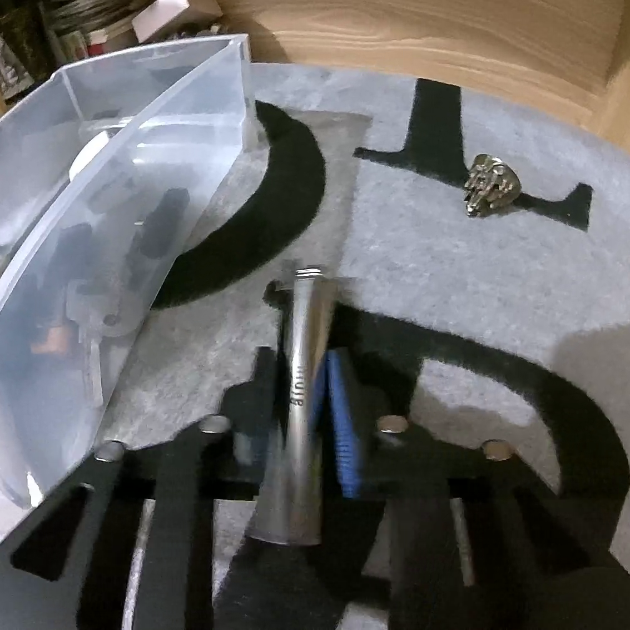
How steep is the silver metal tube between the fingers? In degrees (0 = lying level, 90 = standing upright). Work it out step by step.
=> Ends: lower (287, 544); upper (314, 267)
Axis, upper to lower (right, down, forward): [-0.07, 0.87, -0.48]
Up: [-0.01, -0.49, -0.87]
Result: 0 deg
